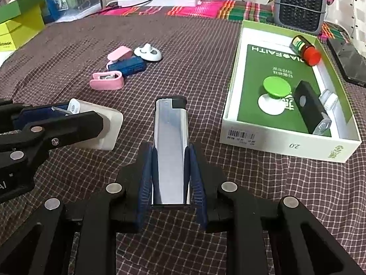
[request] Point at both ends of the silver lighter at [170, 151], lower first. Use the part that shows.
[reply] [170, 205] and [169, 96]
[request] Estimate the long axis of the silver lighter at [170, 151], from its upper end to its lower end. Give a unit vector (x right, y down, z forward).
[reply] [0.04, 0.84, -0.55]
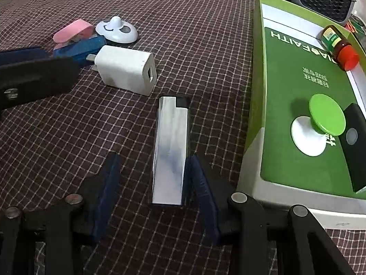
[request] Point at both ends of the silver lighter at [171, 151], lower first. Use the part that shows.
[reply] [169, 205] and [172, 96]
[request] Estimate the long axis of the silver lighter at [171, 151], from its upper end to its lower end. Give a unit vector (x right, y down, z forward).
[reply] [0.01, 0.88, -0.47]
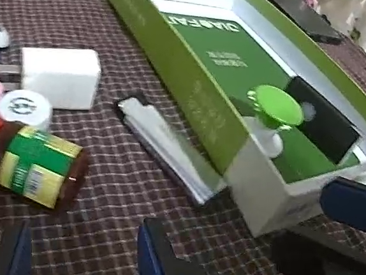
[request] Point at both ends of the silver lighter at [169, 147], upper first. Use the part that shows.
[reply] [123, 97] and [213, 198]
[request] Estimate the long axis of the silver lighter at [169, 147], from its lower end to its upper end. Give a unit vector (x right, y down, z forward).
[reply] [-0.64, -0.68, 0.35]
